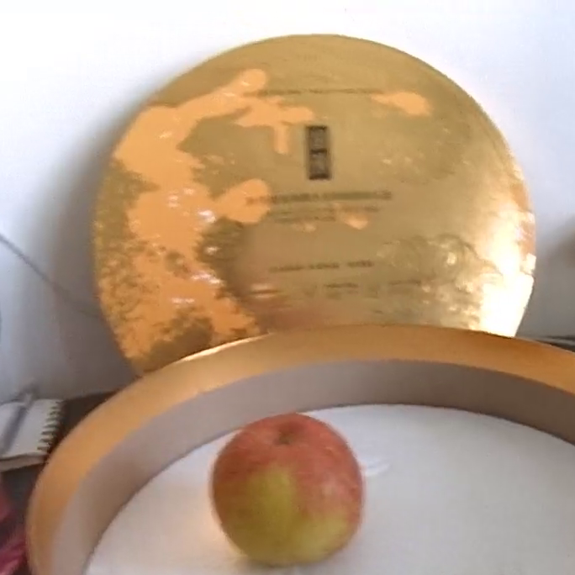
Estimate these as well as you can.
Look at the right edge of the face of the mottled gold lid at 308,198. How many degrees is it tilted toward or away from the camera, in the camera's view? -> away from the camera by 7 deg
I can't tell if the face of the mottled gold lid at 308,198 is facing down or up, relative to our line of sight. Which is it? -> up
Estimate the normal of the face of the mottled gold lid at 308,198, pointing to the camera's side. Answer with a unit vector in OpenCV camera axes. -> x=0.09, y=-0.12, z=-0.99
